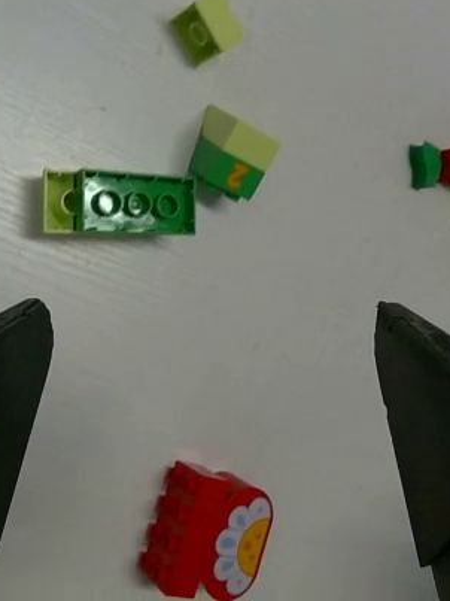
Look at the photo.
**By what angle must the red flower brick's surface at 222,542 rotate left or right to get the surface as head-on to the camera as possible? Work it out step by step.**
Normal (right, down, forward): (0.52, 0.06, -0.85)
Result: Turn it left by 34 degrees

